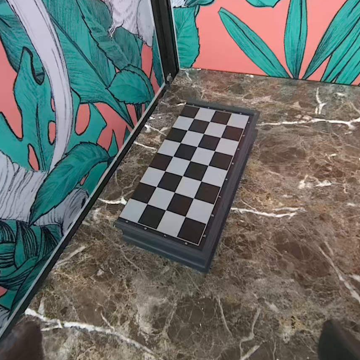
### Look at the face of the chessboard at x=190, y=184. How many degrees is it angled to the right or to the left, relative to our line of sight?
7 degrees to the left

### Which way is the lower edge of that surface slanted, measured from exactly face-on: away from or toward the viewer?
toward the viewer

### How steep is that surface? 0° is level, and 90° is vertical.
0 degrees

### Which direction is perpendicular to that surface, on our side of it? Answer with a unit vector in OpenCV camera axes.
x=-0.12, y=-0.62, z=-0.77

